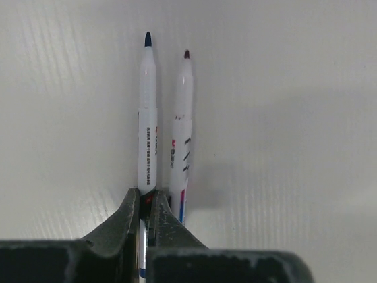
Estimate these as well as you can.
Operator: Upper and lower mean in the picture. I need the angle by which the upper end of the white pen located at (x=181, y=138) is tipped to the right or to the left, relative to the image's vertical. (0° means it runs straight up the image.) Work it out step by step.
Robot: Ends: upper (x=186, y=50); lower (x=176, y=222)
Result: to the right by 3 degrees
